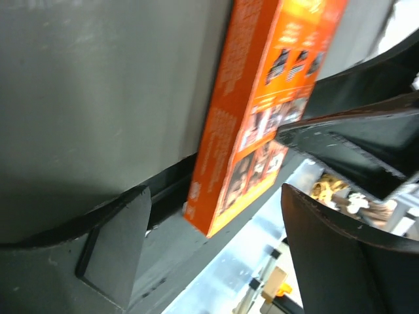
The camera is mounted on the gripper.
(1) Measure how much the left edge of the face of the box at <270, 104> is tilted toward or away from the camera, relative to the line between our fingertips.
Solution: 51 degrees toward the camera.
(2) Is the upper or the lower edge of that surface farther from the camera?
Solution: The lower edge.
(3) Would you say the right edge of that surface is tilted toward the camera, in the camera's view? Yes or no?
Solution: No.
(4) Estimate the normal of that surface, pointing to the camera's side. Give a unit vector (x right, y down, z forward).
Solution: x=0.76, y=0.45, z=-0.46
